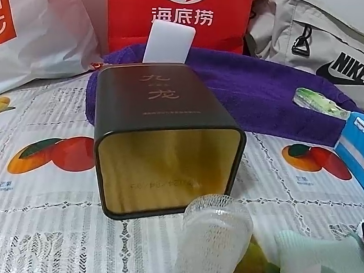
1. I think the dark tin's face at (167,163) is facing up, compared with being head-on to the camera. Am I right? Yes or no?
no
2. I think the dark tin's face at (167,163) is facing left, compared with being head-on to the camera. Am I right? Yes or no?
no
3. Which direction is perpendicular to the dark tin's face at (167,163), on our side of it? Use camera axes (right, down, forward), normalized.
(0.24, 0.52, -0.82)
